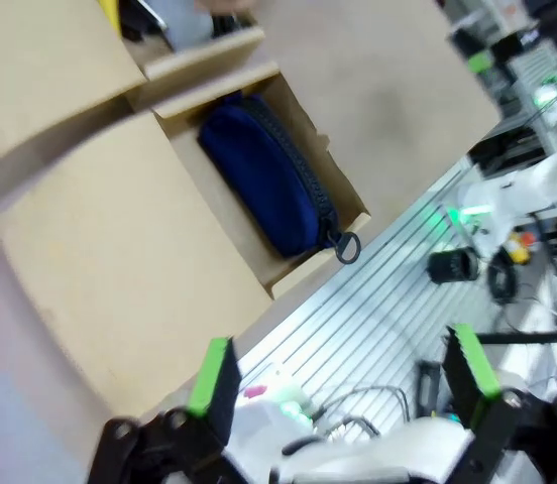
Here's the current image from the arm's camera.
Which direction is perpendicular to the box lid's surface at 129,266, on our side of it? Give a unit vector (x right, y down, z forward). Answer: x=0.41, y=-0.15, z=-0.90
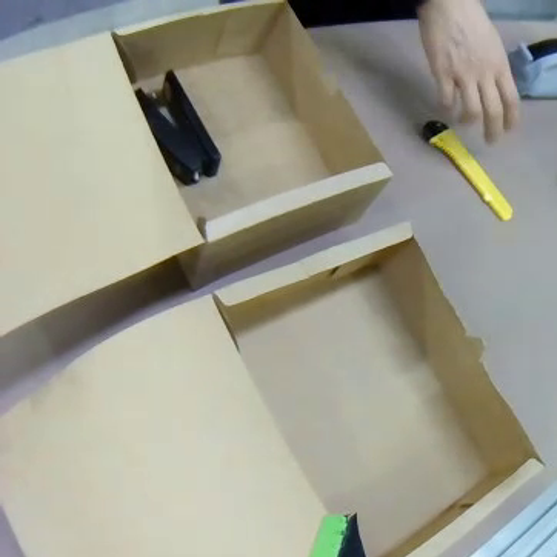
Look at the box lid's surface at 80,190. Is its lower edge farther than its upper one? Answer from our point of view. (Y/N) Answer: N
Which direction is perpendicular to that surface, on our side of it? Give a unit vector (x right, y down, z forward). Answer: x=0.32, y=-0.45, z=-0.83
